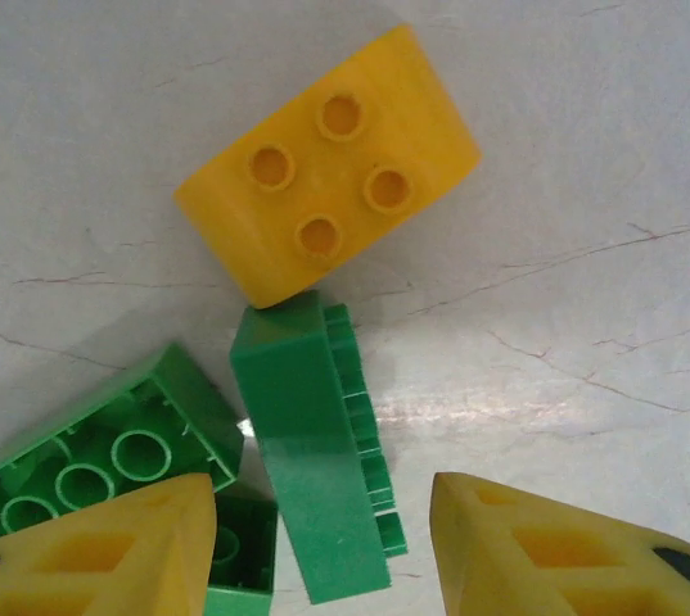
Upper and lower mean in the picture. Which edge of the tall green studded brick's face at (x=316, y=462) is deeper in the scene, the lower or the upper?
Lower.
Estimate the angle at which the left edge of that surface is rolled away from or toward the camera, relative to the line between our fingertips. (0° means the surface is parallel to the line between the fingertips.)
2 deg toward.
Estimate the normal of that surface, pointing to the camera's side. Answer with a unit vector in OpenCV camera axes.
x=0.09, y=0.27, z=-0.96
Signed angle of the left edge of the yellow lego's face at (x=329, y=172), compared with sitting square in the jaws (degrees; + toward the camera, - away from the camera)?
1
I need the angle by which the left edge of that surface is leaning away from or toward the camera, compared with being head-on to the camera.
3 deg toward.
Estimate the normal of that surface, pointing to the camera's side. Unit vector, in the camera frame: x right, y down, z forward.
x=0.08, y=0.26, z=-0.96
